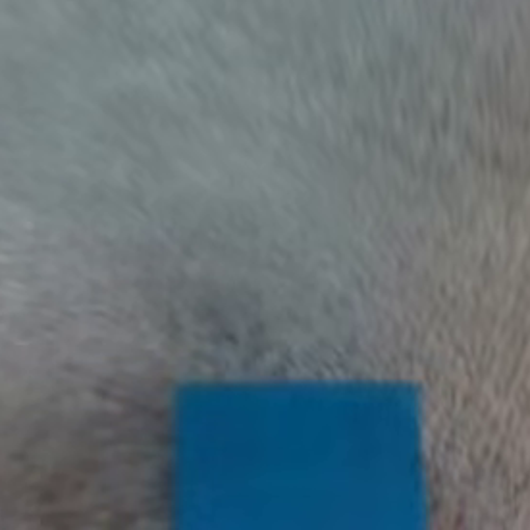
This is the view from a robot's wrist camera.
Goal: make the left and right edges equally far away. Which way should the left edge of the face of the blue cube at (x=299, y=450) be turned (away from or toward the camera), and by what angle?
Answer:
Turn it away from the camera by 6 degrees.
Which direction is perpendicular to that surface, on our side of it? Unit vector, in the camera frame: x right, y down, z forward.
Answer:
(0.07, -0.20, -0.98)
